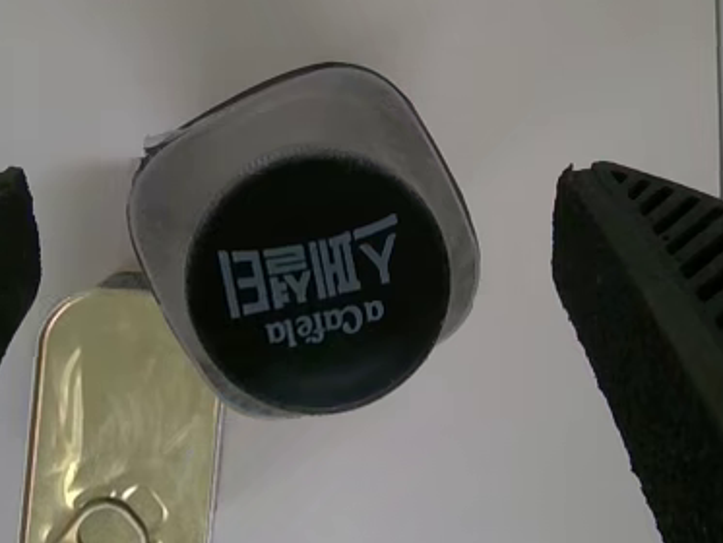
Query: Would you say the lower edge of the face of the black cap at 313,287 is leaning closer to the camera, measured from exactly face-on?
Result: no
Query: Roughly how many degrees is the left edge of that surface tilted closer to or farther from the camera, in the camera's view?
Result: closer by 1 deg
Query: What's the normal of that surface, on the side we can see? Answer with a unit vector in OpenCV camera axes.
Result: [0.08, 0.16, -0.98]
